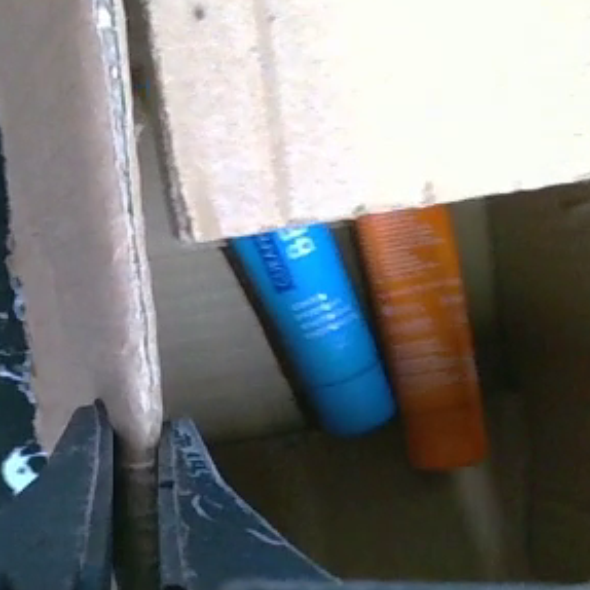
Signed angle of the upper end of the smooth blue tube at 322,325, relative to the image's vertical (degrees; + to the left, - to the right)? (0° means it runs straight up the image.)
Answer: 22
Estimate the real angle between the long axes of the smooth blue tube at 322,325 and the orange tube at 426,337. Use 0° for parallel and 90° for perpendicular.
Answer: 11 degrees
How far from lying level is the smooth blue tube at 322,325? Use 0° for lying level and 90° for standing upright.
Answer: 7 degrees
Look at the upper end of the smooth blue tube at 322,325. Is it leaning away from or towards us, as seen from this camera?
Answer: Towards
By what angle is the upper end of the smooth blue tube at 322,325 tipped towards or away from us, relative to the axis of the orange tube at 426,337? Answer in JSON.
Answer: {"direction": "towards", "degrees": 8}
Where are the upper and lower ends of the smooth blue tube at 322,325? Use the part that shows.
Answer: 279,220 and 366,432
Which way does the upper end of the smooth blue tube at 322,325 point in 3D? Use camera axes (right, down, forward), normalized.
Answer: [-0.36, -0.88, -0.30]
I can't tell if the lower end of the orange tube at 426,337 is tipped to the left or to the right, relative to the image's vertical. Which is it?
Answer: Right
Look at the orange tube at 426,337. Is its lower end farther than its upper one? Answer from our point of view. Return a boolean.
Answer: True
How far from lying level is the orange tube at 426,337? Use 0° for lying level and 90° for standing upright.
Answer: 3 degrees
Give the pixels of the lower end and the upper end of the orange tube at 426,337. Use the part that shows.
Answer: 454,469 and 398,208
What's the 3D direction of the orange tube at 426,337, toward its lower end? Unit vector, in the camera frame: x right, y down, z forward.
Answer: [0.23, 0.96, 0.17]
